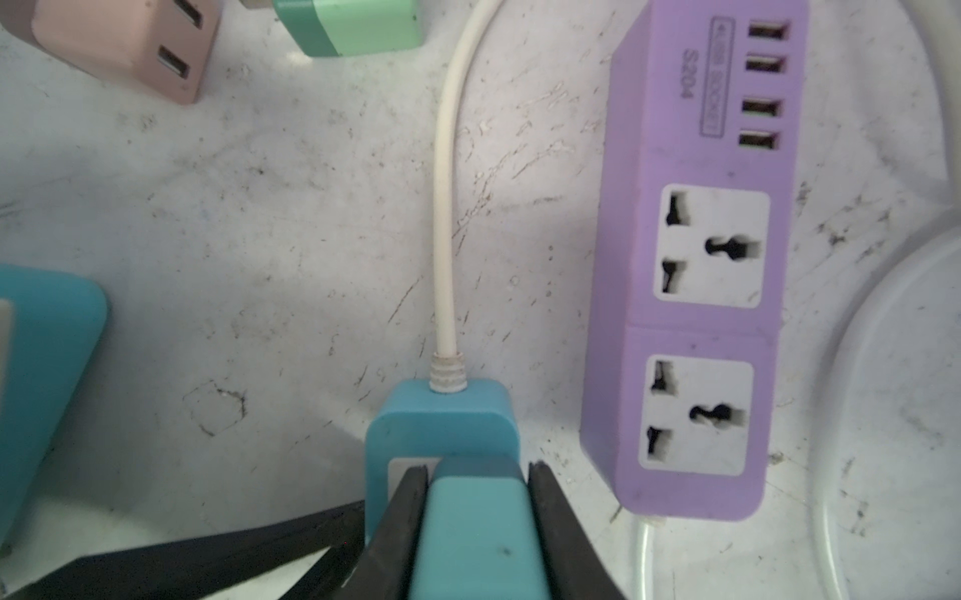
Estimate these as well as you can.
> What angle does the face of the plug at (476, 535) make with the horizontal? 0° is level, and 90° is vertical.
86°.
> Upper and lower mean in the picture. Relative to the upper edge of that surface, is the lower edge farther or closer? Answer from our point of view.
Closer.
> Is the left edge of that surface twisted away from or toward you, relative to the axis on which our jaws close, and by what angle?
0°.
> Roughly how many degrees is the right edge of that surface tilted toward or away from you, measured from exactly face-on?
0°.
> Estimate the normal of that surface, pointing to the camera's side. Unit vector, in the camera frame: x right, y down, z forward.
[0.00, -0.99, -0.12]
